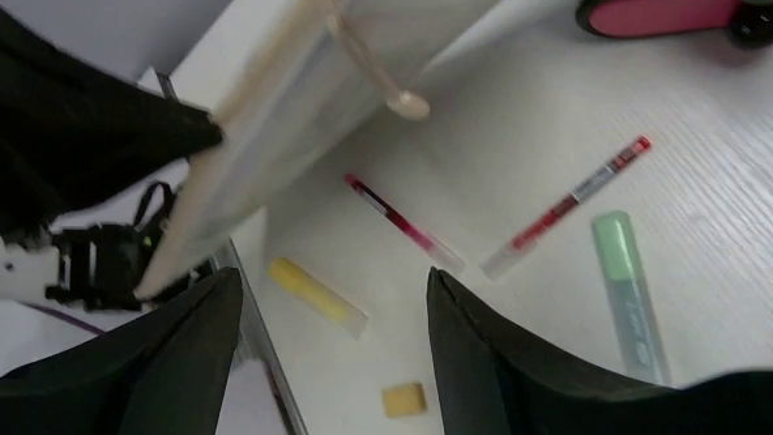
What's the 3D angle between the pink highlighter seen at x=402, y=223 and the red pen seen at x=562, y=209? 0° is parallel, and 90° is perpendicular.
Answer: 75°.
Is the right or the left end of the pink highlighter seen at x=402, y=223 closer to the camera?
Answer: Right.
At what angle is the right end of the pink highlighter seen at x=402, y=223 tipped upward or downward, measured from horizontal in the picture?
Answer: Down by 39°.
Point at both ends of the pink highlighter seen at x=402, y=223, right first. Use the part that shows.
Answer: x=460, y=271 and x=344, y=176
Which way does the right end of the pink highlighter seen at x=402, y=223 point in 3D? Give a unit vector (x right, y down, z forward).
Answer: [0.68, 0.56, -0.48]
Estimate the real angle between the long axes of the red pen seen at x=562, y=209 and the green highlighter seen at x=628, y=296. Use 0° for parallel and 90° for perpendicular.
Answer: 63°.
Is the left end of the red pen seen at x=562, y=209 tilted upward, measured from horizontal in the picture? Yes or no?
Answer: No.
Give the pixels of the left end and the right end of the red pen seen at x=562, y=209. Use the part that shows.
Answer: x=485, y=273 and x=646, y=139
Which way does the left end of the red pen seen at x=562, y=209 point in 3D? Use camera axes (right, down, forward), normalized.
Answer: [-0.67, 0.66, 0.35]
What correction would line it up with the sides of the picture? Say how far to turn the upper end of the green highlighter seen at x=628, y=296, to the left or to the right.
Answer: Turn it right by 15°.
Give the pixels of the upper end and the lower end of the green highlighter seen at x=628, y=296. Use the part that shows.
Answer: x=606, y=213 and x=652, y=386
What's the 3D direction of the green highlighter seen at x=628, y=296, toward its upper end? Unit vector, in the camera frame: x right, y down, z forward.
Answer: [-0.18, -0.97, 0.19]
